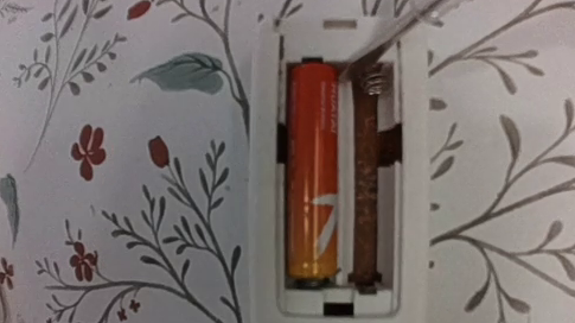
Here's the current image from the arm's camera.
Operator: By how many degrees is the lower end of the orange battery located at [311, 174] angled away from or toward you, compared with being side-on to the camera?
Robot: Toward by 5°.
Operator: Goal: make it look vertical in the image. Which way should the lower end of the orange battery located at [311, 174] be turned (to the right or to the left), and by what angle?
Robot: 0°.
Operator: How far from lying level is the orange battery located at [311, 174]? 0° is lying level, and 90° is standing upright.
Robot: 1°.
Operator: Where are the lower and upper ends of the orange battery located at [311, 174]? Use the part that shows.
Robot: [311, 286] and [312, 62]
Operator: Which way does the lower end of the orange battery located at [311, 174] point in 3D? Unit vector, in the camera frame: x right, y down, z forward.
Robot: (0.00, 0.99, -0.12)
